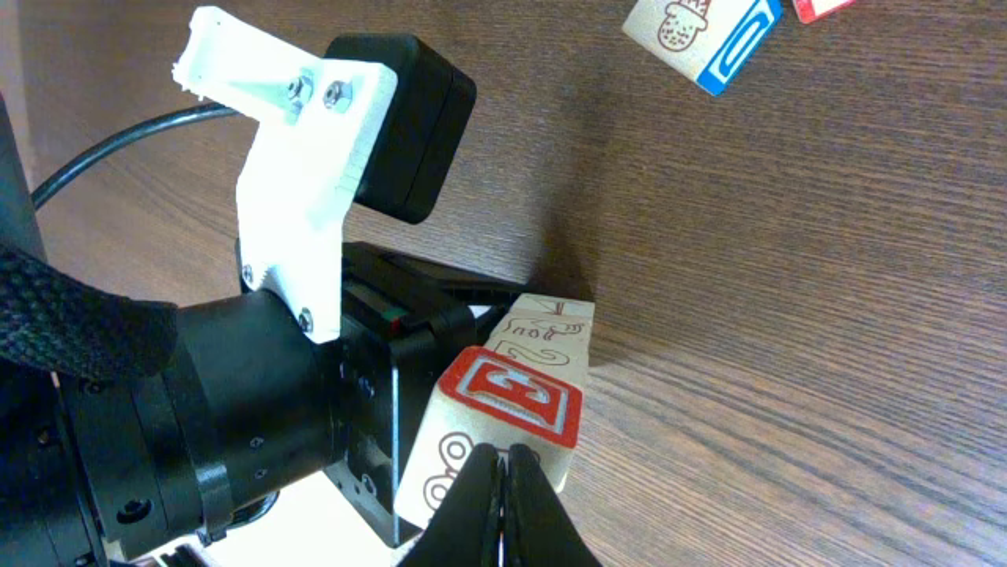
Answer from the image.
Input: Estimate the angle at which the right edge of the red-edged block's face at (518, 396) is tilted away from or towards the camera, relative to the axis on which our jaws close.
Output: 17 degrees away
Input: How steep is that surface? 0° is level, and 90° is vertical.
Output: 89 degrees
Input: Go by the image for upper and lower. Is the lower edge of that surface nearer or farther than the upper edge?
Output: nearer
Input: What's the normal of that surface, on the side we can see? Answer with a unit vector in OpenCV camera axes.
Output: x=0.30, y=-0.88, z=-0.37
